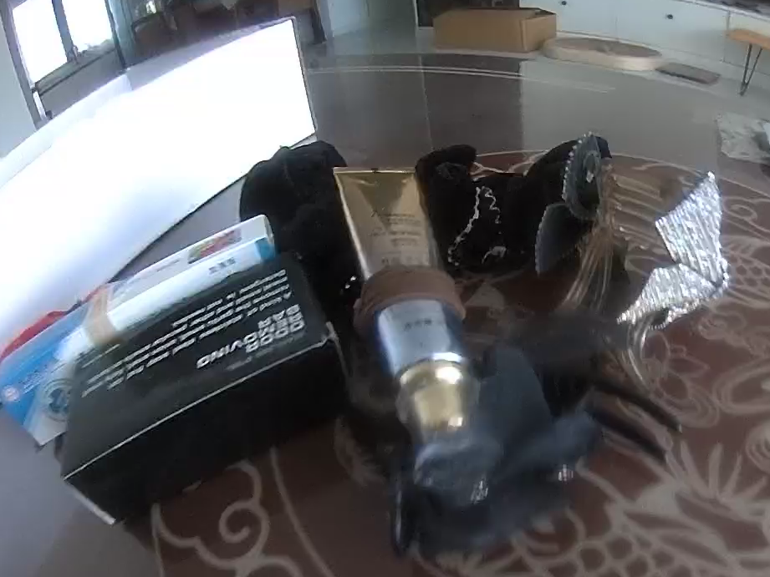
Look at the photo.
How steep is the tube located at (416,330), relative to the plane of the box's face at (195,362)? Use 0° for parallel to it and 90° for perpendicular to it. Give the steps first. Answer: Ends: lower (469,501); upper (369,158)
Axis, upper to lower (right, down, forward): x=0.16, y=0.62, z=-0.77
Other normal: x=-0.21, y=-0.78, z=-0.59
Result: 4 deg
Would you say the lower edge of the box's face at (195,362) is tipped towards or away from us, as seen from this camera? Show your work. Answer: Normal (right, down, forward): x=-0.21, y=-0.78, z=-0.59
Result: towards
